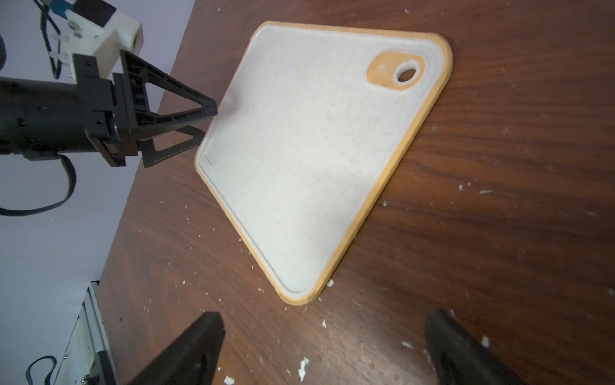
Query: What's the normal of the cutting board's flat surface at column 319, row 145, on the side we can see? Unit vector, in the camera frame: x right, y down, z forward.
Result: (-0.60, -0.24, -0.76)
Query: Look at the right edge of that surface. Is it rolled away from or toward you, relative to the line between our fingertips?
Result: Toward me
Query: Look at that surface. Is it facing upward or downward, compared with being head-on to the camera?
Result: Upward
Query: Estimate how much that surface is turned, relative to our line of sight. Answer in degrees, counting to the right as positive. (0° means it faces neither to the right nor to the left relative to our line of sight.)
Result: -37
